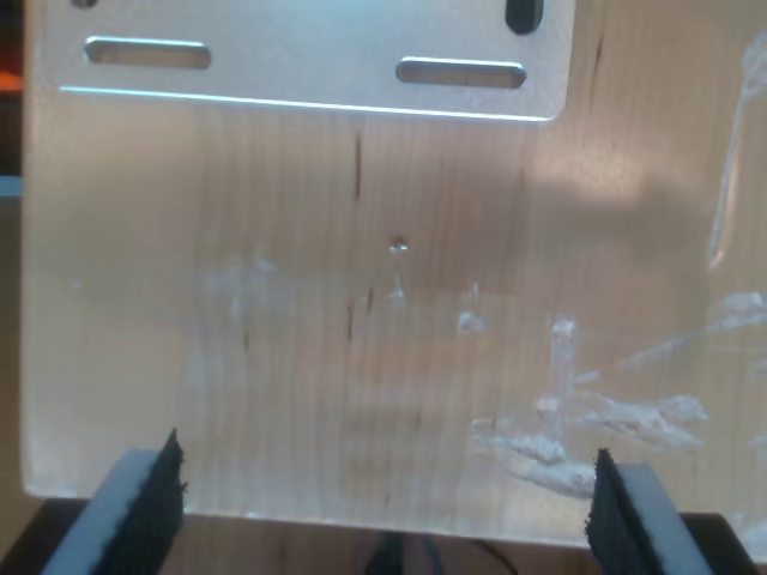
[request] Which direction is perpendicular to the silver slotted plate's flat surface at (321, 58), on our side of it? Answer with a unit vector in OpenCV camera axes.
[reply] (-0.05, 0.17, -0.98)
